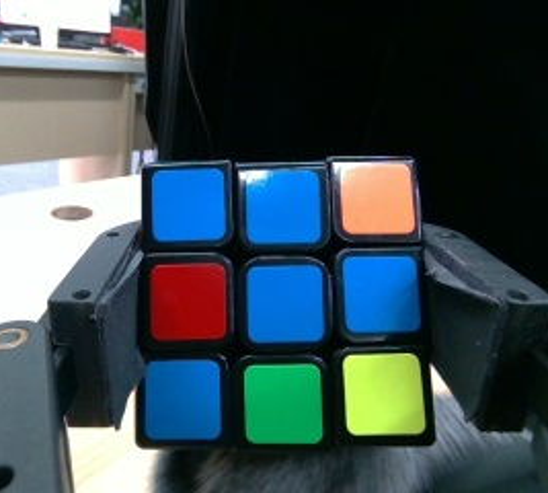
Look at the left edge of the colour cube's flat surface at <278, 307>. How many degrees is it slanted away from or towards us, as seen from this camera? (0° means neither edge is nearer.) 3° towards
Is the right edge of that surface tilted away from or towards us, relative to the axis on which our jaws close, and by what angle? 3° towards
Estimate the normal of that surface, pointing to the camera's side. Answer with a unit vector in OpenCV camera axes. (0.04, -0.14, -0.99)
